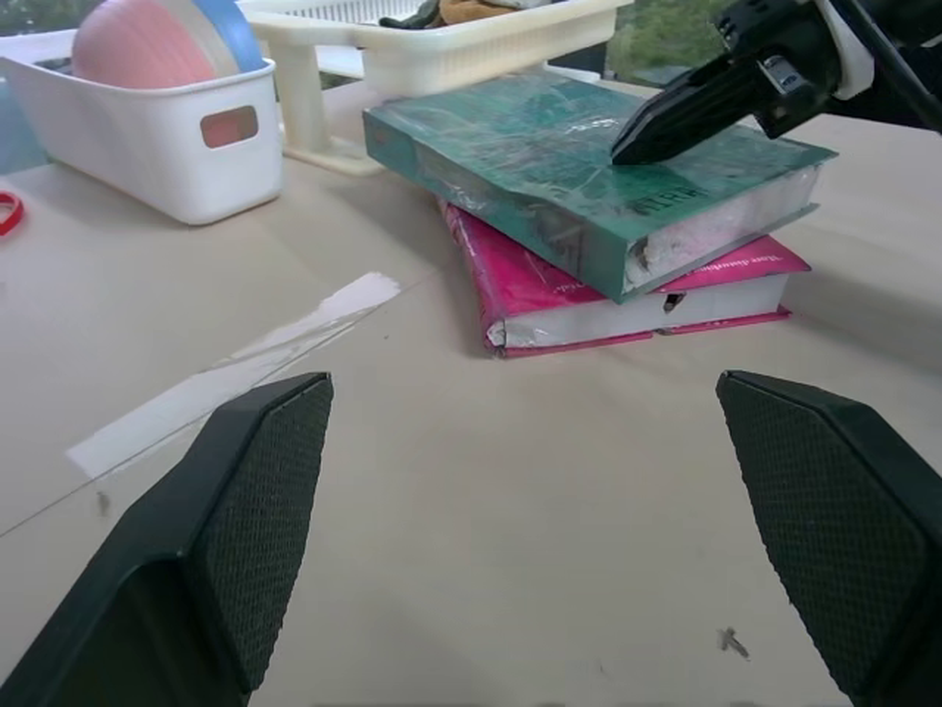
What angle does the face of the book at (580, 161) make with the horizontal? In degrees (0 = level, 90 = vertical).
3°

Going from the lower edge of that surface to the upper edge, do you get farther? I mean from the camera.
yes

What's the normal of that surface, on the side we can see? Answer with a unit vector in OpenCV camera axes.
(-0.04, -0.78, -0.62)

